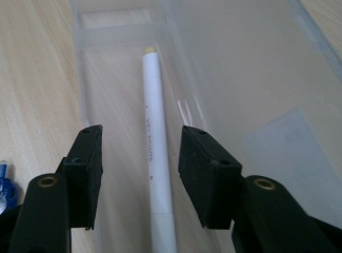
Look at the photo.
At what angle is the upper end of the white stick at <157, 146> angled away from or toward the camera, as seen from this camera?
away from the camera by 23 deg
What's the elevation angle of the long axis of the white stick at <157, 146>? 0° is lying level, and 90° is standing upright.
0 deg
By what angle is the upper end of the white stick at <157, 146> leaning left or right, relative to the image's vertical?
left by 4 deg
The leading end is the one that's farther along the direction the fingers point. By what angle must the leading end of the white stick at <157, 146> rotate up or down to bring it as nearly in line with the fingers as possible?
turn it down by 48 deg
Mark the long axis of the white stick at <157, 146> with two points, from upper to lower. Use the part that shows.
<150, 47> and <163, 252>
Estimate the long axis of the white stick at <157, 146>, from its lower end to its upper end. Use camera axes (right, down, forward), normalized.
[-0.08, -0.91, 0.40]
